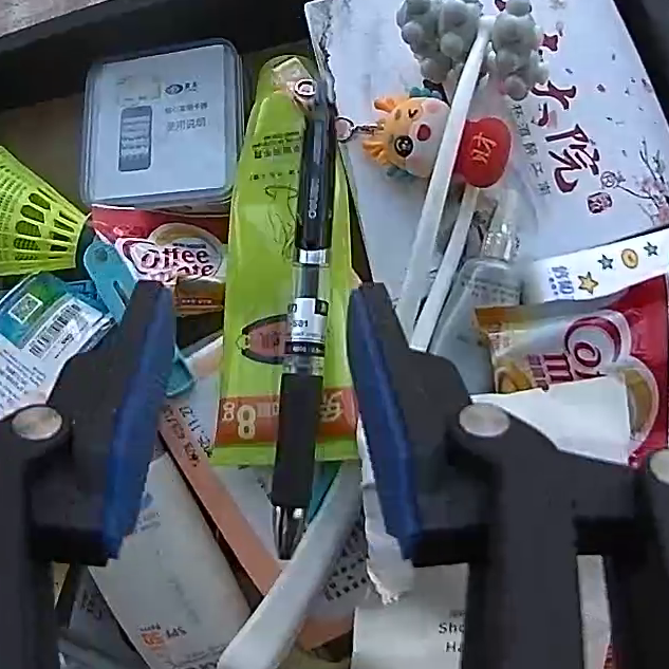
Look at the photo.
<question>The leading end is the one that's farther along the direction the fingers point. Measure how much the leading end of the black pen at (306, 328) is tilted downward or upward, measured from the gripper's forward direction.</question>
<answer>up by 47 degrees</answer>
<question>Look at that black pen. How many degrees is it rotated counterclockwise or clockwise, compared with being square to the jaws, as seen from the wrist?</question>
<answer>CW by 7 degrees</answer>
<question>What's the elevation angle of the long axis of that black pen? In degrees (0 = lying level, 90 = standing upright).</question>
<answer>9 degrees</answer>
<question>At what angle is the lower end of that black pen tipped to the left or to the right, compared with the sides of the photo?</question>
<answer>left by 5 degrees</answer>
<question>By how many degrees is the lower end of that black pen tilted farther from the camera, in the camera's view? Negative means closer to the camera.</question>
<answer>-12</answer>
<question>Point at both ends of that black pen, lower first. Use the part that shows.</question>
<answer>(284, 559) and (321, 93)</answer>
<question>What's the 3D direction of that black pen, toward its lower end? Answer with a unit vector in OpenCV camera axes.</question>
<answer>(-0.06, 0.98, -0.18)</answer>
